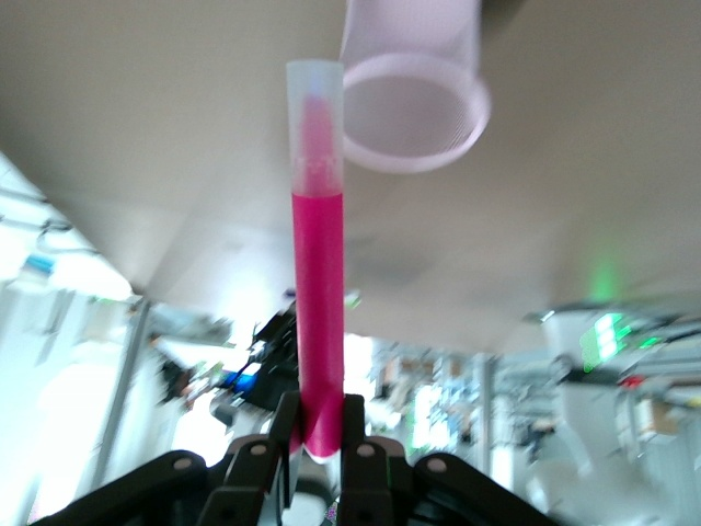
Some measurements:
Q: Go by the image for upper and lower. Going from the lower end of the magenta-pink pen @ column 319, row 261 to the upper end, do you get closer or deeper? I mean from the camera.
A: closer
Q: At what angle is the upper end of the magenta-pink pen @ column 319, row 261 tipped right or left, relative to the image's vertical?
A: 1° left
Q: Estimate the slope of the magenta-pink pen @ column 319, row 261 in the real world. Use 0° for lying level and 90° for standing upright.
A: 50°
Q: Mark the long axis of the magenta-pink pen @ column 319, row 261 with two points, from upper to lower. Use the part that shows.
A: column 317, row 60 and column 322, row 460
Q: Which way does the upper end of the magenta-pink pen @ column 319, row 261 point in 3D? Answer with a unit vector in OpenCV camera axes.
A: x=0.01, y=-0.94, z=-0.33
